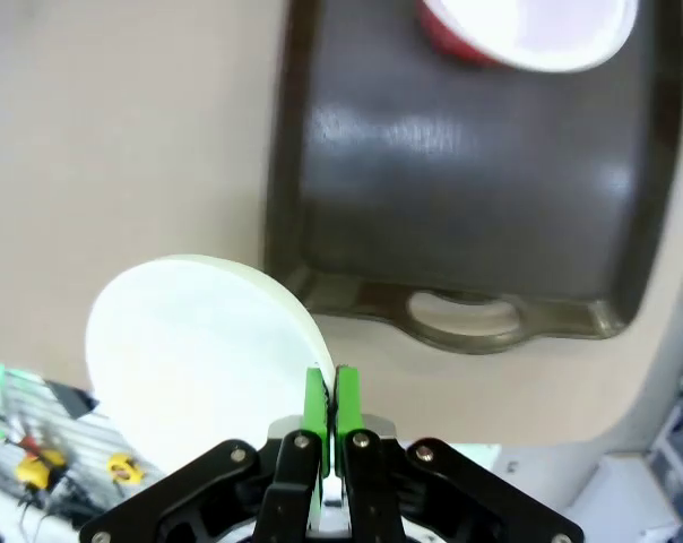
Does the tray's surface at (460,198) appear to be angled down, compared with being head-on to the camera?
yes
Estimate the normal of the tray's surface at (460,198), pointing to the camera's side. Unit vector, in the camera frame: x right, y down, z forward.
[-0.04, 0.37, -0.93]
